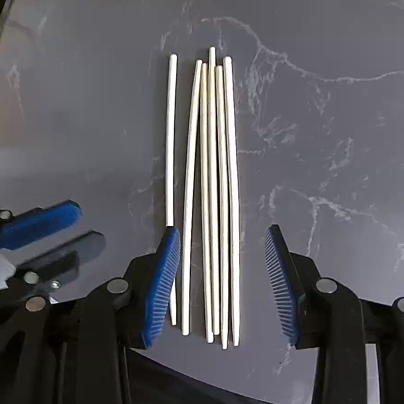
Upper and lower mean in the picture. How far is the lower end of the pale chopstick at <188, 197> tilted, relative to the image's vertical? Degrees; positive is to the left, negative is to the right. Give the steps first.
Ends: lower <184, 334>; upper <198, 59>
Result: 3

